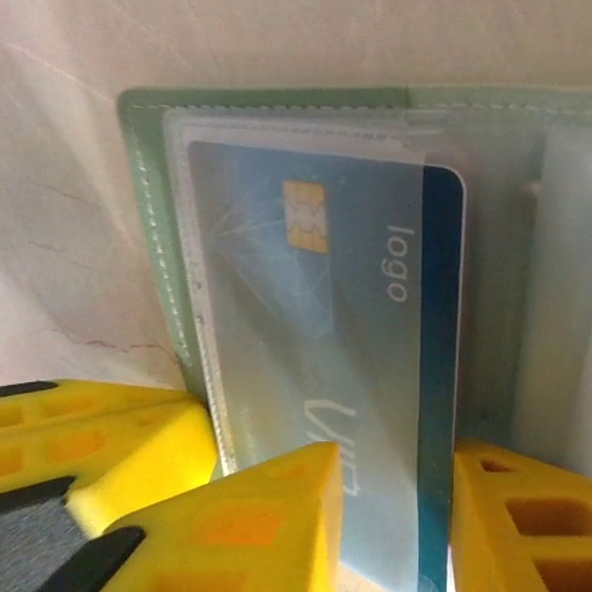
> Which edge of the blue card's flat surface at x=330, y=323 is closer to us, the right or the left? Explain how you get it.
Normal (right, down, forward): x=-0.58, y=0.34, z=-0.73
Result: the right edge
